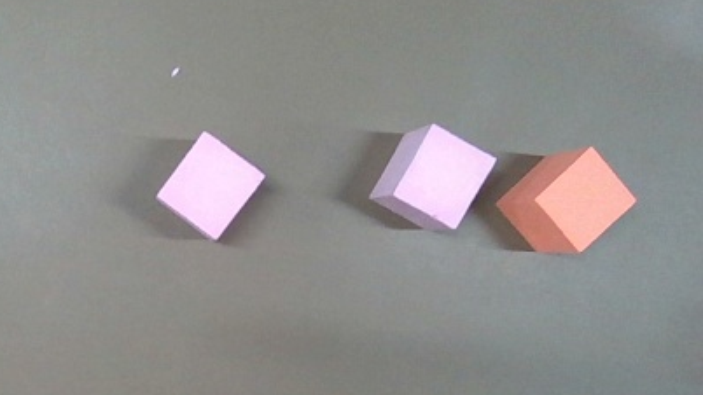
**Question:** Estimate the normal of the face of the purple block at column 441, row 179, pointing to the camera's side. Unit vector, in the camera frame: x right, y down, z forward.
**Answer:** (0.30, -0.05, -0.95)

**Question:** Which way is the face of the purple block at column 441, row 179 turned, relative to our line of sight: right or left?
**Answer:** right

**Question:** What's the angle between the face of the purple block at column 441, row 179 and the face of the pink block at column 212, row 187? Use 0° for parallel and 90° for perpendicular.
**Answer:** 1°

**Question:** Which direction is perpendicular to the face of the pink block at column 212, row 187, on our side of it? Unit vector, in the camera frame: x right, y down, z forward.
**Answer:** (0.28, -0.05, -0.96)

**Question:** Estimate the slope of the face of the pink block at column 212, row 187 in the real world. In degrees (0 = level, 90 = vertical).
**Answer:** 1°

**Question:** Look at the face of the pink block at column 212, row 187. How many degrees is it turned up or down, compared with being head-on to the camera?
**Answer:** 4° up

